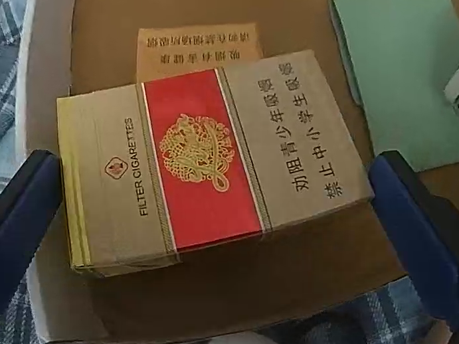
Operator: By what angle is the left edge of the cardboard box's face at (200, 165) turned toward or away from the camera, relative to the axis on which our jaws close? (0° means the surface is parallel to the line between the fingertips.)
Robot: 0°
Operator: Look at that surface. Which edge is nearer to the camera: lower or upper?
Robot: lower
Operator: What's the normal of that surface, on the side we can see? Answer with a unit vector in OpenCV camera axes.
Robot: x=0.05, y=-0.36, z=-0.93
